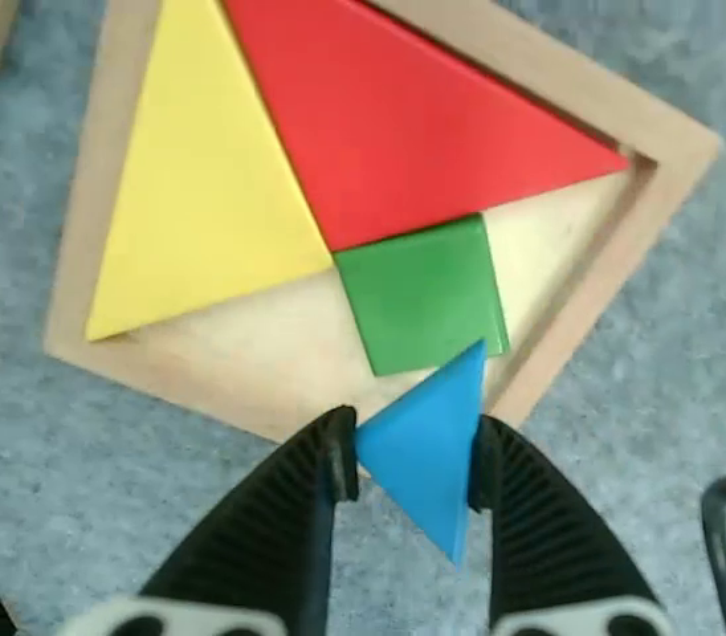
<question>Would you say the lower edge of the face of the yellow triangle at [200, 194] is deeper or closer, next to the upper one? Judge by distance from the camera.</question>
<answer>Deeper.</answer>
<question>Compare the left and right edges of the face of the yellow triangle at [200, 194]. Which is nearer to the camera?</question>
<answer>Right.</answer>
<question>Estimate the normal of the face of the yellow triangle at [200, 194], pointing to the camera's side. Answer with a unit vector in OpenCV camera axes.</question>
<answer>(-0.16, 0.46, -0.87)</answer>
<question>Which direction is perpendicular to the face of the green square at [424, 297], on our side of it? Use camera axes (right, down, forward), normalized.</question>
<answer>(-0.16, 0.48, -0.86)</answer>
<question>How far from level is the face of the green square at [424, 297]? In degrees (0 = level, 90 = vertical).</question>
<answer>0 deg.</answer>
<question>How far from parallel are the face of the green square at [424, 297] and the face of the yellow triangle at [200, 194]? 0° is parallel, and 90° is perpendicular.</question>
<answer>2 deg.</answer>
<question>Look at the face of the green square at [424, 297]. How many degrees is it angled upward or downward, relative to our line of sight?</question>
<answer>27 deg down.</answer>
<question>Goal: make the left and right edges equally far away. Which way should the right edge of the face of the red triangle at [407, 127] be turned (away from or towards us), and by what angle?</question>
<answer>Turn it 5 deg away from us.</answer>
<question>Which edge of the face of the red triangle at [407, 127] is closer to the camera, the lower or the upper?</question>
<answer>Upper.</answer>
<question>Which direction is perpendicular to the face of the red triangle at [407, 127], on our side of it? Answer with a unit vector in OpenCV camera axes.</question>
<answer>(-0.15, 0.46, -0.87)</answer>
